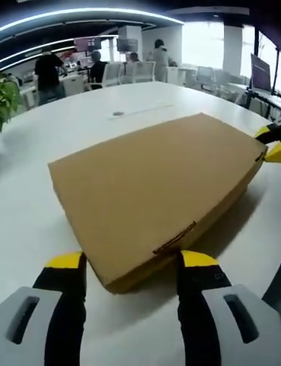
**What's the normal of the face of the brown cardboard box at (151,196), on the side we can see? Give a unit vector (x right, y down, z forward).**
x=0.00, y=-0.71, z=-0.71

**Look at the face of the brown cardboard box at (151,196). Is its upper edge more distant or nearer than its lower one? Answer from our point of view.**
More distant

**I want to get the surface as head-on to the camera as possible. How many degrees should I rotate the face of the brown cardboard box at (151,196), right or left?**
Turn it left by 3°

